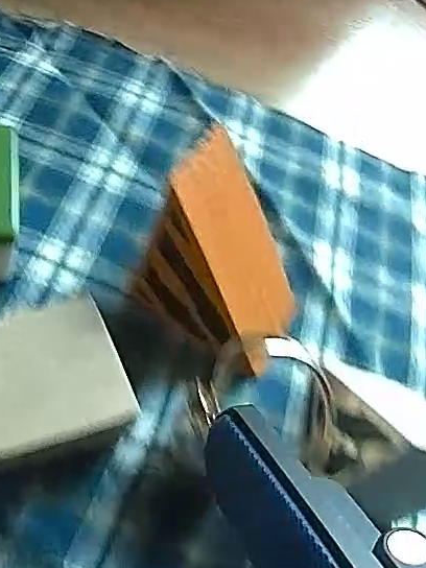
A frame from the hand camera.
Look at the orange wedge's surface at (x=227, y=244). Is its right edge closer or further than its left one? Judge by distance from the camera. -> further
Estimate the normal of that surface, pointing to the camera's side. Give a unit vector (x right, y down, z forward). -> (0.83, -0.02, -0.55)
